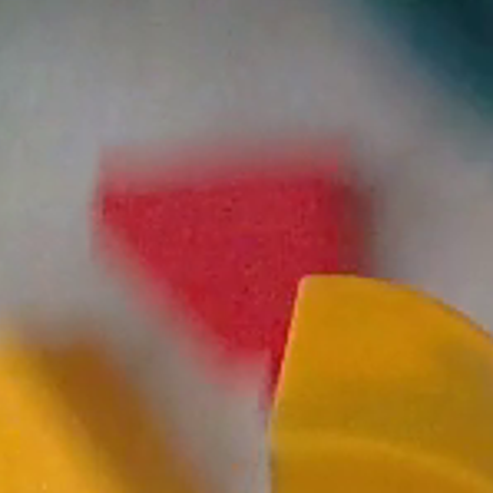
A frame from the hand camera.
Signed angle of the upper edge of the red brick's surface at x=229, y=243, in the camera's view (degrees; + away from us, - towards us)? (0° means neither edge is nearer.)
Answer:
1
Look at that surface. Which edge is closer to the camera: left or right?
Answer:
right
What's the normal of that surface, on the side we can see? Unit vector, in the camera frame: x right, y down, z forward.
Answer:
[-0.27, -0.02, -0.96]
